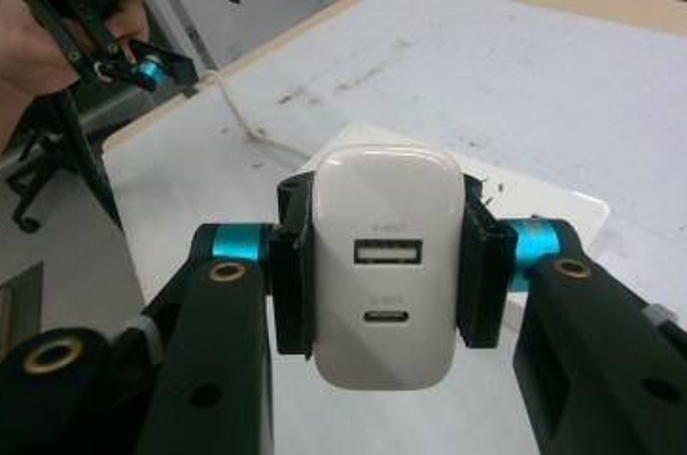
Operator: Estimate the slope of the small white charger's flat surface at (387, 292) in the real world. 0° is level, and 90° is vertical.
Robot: 53°
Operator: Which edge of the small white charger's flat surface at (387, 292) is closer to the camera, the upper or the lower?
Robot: the upper edge
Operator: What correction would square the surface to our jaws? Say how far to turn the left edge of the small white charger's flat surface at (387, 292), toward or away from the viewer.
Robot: turn it 3° toward the viewer
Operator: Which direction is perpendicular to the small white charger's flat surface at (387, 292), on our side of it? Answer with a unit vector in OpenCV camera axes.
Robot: (-0.05, 0.18, -0.98)
